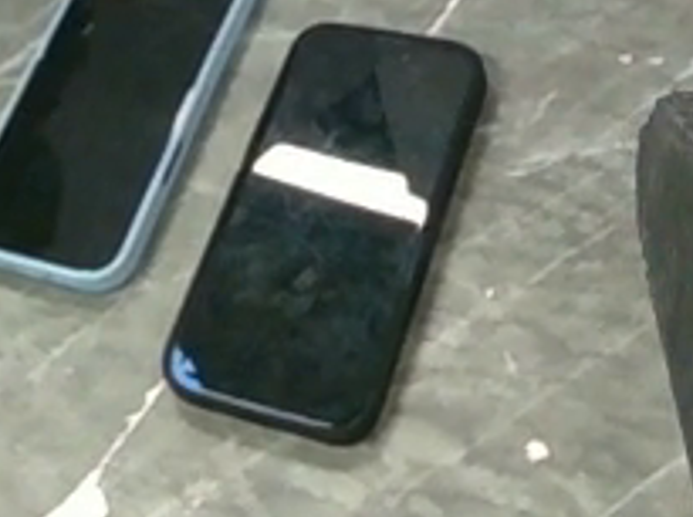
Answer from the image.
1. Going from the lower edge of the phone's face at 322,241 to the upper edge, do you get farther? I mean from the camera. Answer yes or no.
yes
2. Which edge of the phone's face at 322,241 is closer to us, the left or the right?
right
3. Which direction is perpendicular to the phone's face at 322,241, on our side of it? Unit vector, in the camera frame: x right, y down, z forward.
x=-0.20, y=-0.44, z=-0.88
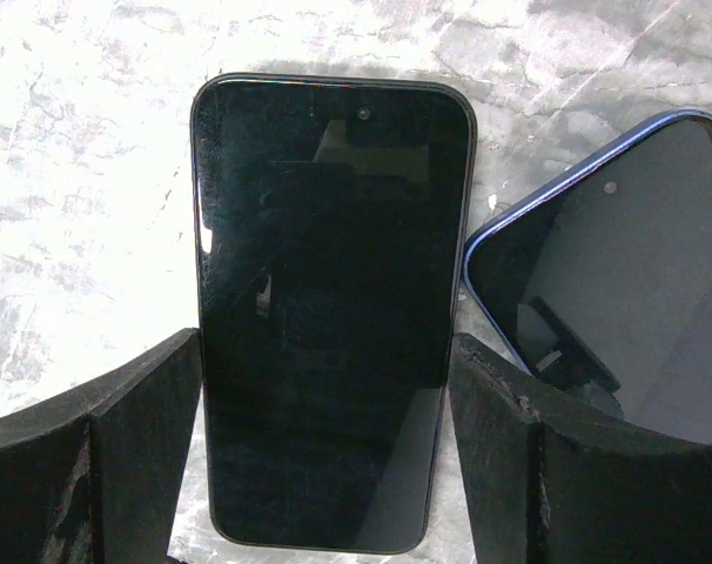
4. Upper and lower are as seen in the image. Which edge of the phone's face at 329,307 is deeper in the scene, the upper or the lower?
lower
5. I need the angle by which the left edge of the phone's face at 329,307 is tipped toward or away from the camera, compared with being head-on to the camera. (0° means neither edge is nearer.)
away by 3 degrees
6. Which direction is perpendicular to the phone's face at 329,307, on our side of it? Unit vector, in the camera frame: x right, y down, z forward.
x=0.00, y=0.32, z=-0.95
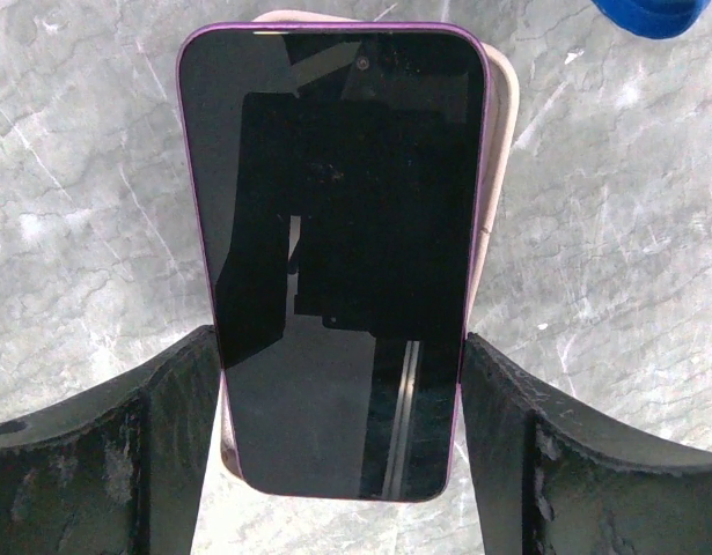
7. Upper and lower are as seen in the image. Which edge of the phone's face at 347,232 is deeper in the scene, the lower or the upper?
lower
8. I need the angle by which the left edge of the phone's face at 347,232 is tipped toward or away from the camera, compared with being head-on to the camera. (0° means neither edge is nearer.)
away by 7 degrees
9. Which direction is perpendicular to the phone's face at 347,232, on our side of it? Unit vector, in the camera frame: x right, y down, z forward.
x=-0.09, y=0.46, z=-0.88
